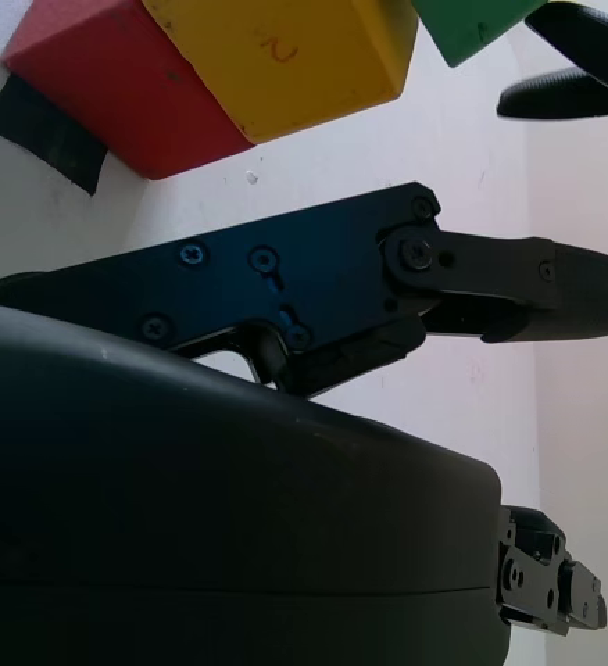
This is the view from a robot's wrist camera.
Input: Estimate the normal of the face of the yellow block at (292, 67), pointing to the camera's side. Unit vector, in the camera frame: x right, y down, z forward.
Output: (-0.20, 0.83, -0.52)
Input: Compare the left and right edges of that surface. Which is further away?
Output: left
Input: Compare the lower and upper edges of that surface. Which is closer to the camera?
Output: upper
